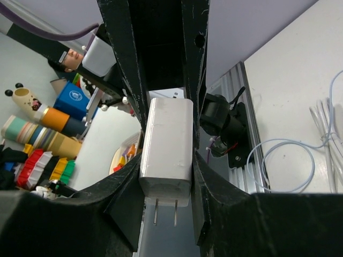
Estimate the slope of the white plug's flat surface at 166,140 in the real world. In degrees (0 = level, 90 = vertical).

50 deg

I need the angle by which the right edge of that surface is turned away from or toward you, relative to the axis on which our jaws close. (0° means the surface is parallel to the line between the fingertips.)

1 deg toward me

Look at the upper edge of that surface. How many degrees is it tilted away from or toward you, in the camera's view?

31 deg away from me

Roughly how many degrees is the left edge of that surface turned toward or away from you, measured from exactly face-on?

4 deg away from me

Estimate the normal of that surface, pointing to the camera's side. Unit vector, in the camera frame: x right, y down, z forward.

(-0.04, -0.56, -0.83)

